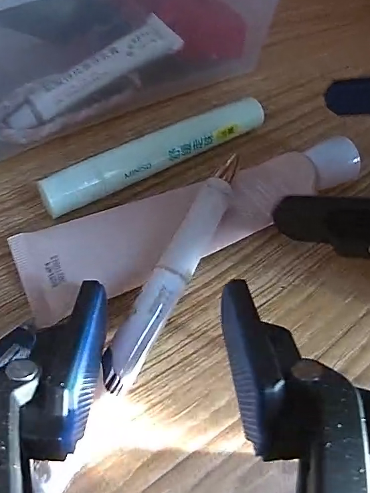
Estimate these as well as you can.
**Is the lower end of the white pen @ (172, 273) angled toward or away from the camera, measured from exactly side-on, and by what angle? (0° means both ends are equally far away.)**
25 deg toward.

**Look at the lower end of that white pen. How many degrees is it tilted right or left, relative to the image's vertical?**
29 deg left.

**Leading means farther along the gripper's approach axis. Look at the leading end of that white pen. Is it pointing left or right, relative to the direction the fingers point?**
Right.

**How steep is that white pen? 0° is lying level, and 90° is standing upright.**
4 deg.

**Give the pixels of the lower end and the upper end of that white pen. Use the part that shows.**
(107, 390) and (235, 155)

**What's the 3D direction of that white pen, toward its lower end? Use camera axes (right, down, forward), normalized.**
(-0.43, 0.79, -0.44)

